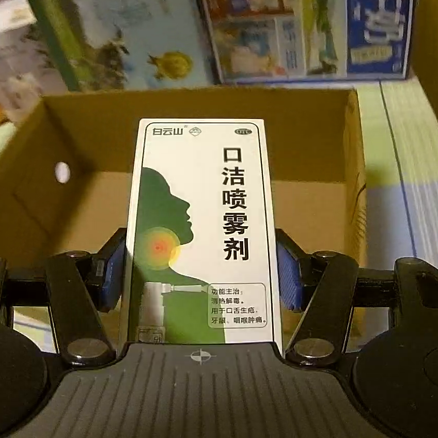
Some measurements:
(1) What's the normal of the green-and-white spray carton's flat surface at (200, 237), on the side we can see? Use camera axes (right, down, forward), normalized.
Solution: x=0.02, y=-0.43, z=-0.90
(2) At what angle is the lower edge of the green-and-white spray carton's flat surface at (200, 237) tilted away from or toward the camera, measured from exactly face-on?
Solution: Toward by 23 degrees
